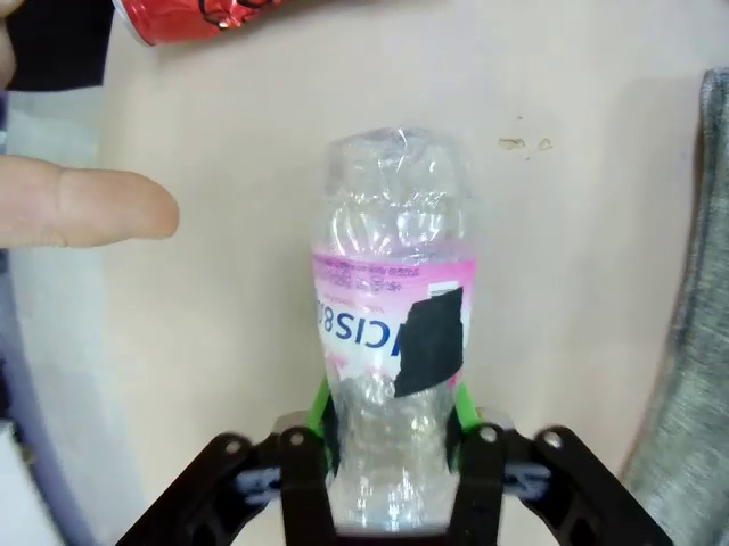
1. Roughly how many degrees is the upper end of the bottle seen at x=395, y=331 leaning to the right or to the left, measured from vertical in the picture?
0°.
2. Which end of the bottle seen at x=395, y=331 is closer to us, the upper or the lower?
Upper.
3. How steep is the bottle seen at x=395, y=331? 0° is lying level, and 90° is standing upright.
2°.
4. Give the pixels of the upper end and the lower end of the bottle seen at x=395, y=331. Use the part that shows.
x=394, y=128 and x=391, y=533
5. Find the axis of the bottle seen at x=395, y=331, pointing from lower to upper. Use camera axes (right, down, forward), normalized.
[-0.01, -0.98, -0.20]
